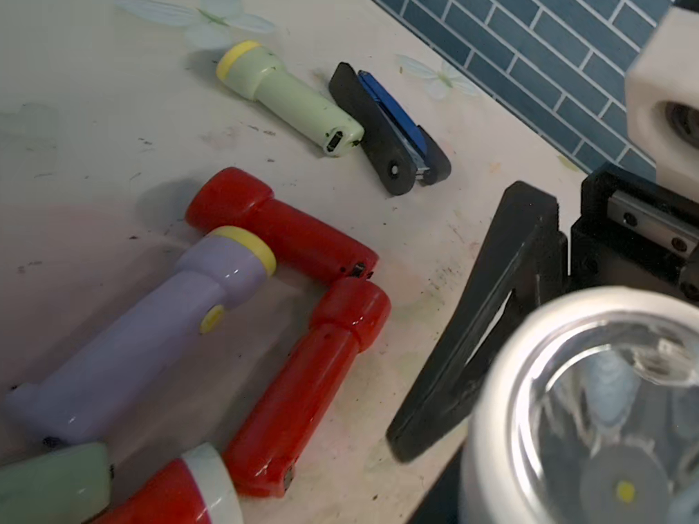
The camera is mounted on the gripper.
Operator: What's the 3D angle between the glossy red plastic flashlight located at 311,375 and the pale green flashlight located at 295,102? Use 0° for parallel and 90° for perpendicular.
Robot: 78°
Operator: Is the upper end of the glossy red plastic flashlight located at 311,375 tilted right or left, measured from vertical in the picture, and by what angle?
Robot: 30° right
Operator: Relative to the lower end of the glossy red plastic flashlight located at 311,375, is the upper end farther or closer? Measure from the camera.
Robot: farther
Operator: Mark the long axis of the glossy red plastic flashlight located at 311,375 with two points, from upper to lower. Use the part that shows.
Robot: 367,280 and 241,494
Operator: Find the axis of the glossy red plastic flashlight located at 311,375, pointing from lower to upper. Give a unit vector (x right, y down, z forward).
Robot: x=0.43, y=-0.73, z=0.53
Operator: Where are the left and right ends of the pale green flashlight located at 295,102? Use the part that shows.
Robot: 226,52 and 355,147
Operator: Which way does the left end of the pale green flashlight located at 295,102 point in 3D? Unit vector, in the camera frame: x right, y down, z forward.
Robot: x=-0.77, y=-0.61, z=0.19
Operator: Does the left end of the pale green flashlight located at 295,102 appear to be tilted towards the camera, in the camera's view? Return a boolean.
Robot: false
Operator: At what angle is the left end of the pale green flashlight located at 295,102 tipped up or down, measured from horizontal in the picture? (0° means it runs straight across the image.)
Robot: 36° up
